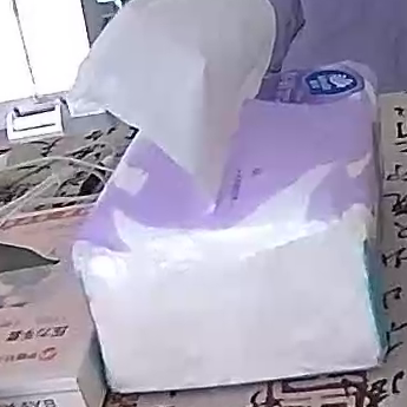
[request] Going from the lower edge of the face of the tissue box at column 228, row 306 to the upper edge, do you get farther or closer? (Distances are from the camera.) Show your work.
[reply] Normal (right, down, forward): (-0.17, 0.45, -0.88)
Result: closer
